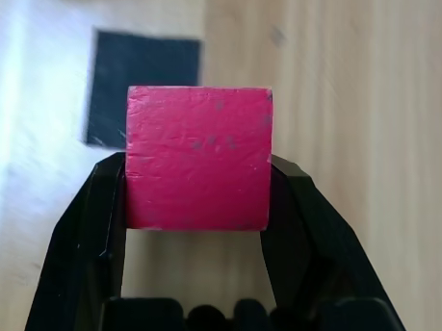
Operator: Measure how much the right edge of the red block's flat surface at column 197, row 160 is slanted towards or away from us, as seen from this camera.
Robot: Away from us by 5°
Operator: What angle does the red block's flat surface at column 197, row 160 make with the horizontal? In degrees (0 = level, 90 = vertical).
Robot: 11°
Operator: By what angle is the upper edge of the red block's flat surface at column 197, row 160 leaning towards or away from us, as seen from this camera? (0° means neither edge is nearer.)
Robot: Towards us by 5°
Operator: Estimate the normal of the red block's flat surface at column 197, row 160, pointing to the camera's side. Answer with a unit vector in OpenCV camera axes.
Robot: (0.14, 0.11, -0.98)
